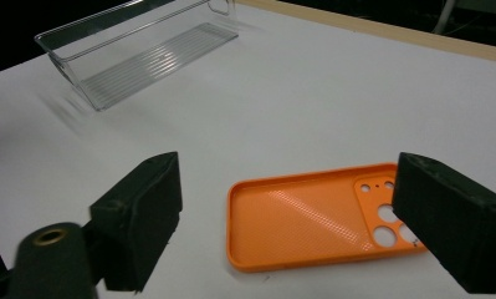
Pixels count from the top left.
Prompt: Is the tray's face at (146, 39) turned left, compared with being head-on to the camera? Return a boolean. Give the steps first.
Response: Normal (right, down, forward): x=0.71, y=0.55, z=-0.44
Result: False

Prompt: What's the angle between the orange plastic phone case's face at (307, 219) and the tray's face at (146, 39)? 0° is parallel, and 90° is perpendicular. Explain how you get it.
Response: Normal (right, down, forward): x=-0.13, y=-0.66, z=-0.74
Other normal: x=0.71, y=0.55, z=-0.44
Result: 83 deg

